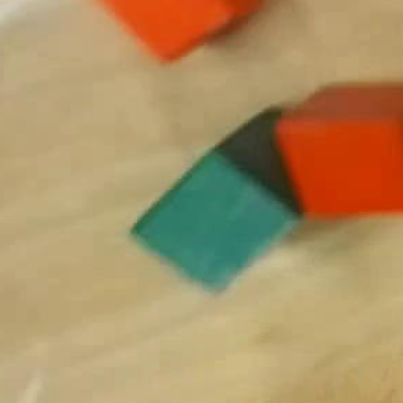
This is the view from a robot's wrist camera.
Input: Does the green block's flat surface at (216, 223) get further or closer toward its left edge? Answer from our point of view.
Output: Further.
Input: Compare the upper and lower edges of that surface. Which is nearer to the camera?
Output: Upper.
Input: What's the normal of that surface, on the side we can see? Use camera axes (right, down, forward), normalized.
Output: x=-0.45, y=0.37, z=-0.81
